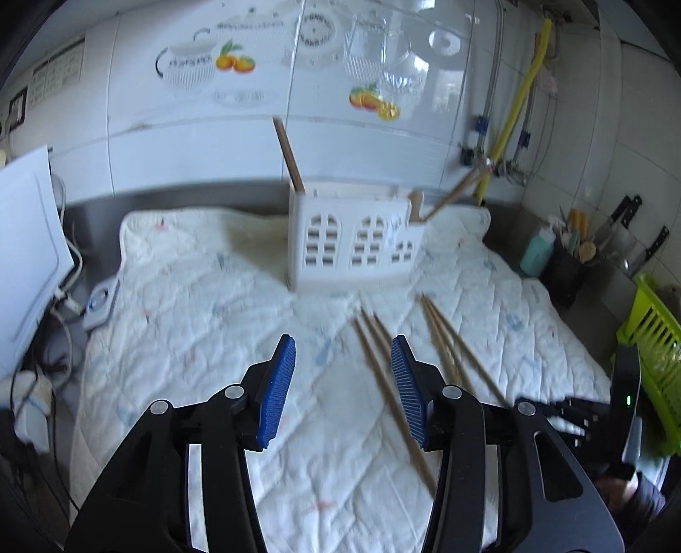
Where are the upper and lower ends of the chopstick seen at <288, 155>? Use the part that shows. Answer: <275, 116> and <301, 194>
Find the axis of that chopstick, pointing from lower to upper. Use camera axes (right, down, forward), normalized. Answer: x=-0.16, y=-0.55, z=-0.82
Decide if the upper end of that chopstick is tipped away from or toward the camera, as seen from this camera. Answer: Toward.
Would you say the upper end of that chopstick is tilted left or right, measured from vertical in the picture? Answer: Left.
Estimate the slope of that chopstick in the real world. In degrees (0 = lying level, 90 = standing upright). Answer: 64 deg.
